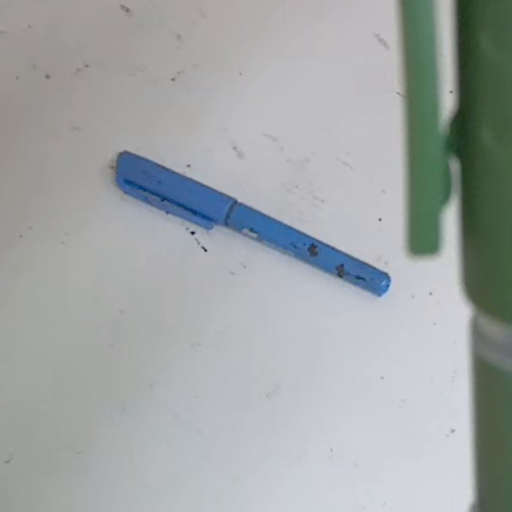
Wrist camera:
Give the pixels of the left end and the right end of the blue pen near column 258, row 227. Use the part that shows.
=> column 114, row 164 and column 389, row 284
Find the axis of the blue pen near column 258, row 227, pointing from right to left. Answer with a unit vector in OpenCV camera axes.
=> [-0.89, -0.40, 0.20]
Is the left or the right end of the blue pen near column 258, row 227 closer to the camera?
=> Right
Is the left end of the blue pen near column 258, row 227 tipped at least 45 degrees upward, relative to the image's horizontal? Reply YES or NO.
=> NO
